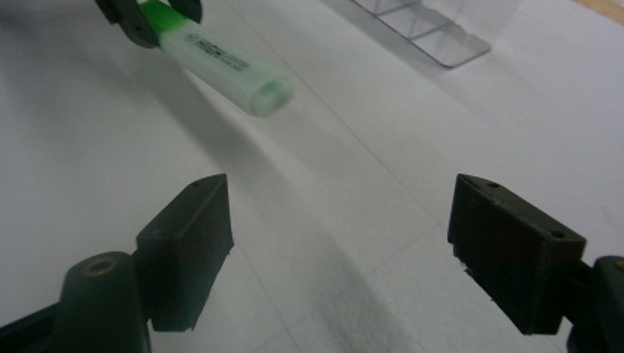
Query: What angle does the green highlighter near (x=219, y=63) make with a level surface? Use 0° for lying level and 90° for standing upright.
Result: 0°.
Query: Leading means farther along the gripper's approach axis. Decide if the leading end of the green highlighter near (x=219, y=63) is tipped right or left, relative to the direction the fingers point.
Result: Left.
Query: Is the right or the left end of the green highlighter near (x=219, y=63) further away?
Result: The left end.
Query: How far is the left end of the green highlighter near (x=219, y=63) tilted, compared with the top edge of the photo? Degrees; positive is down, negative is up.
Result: -34
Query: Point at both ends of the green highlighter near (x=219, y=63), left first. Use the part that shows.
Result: (x=139, y=9) and (x=285, y=107)
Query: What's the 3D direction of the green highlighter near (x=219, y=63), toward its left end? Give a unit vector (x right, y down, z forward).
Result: x=-0.76, y=-0.57, z=0.32
